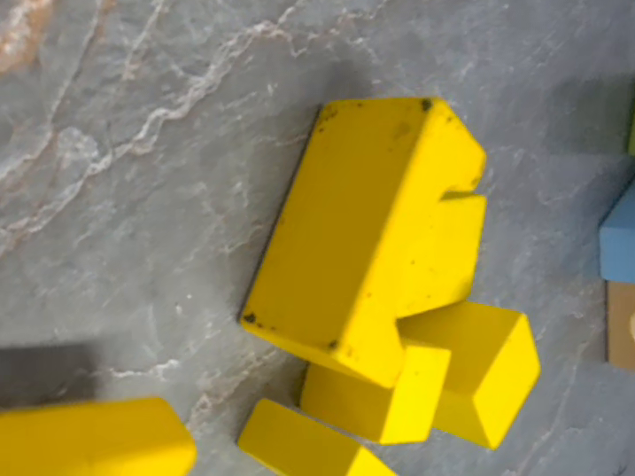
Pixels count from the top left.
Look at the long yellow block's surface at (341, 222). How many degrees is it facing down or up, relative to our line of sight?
Up by 26°
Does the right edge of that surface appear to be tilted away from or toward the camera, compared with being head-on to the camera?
Toward
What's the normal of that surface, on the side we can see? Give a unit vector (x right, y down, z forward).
(-0.44, -0.38, -0.81)
